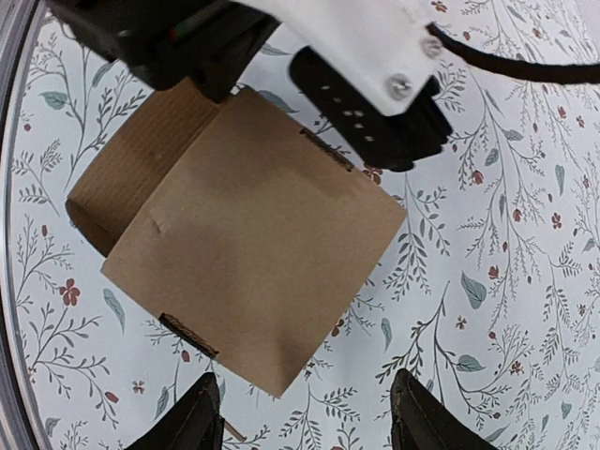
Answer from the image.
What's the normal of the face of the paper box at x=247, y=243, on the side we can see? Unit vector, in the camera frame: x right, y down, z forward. [0.17, -0.08, -0.98]
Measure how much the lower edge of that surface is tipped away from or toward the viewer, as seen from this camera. Toward the viewer by 2 deg.
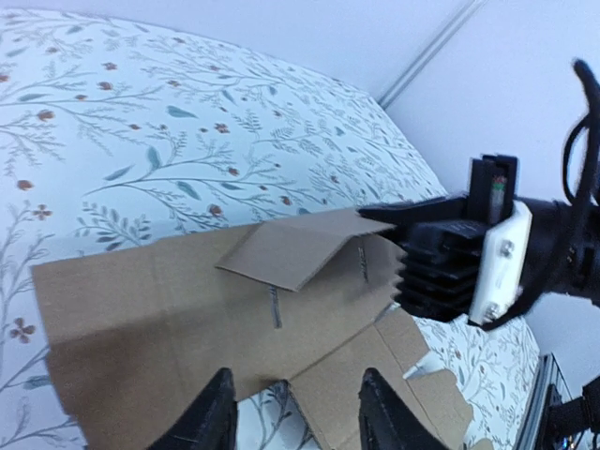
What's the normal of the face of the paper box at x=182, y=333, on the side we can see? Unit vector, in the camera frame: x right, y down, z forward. [0.74, -0.12, -0.66]
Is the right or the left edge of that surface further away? The right edge.
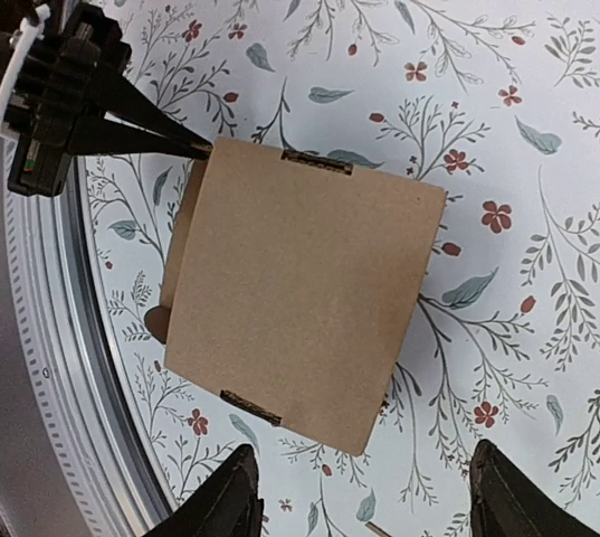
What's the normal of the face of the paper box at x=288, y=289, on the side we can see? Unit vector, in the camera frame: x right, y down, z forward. [-0.36, 0.02, -0.93]
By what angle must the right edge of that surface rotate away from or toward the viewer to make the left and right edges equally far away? Turn it away from the viewer by 23 deg.
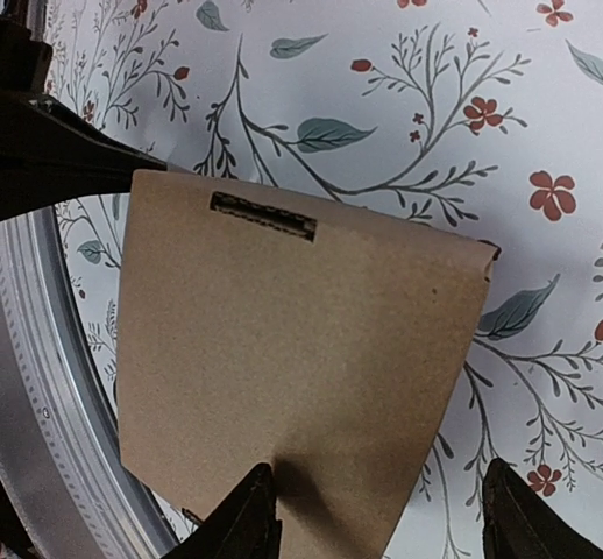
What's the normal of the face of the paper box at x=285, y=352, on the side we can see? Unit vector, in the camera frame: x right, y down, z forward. [-0.49, 0.12, -0.86]
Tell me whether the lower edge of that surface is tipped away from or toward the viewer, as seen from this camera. Away from the viewer.
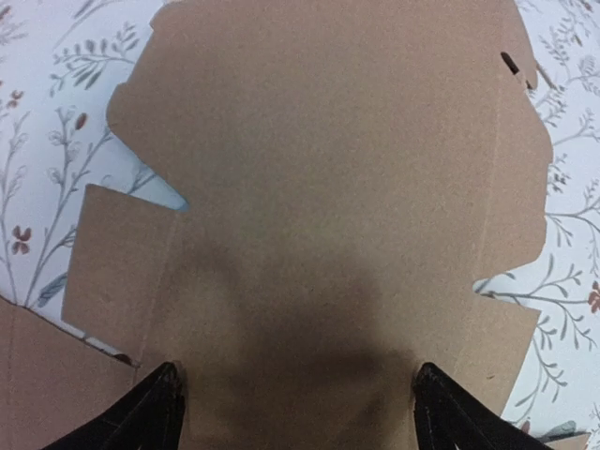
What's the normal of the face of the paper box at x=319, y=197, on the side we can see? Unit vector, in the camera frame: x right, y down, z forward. [0.05, -0.13, -0.99]
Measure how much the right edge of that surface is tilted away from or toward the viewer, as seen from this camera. Away from the viewer by 6 deg.
